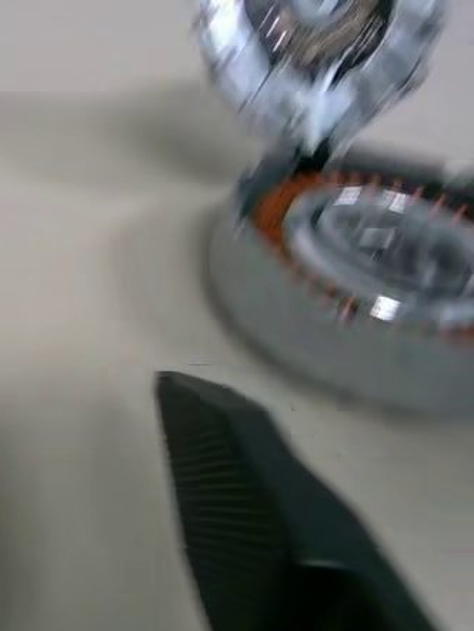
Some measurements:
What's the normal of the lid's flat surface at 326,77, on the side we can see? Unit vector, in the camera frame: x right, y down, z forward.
(0.54, -0.01, -0.84)
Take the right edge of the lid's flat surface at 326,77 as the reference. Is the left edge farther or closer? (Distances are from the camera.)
closer
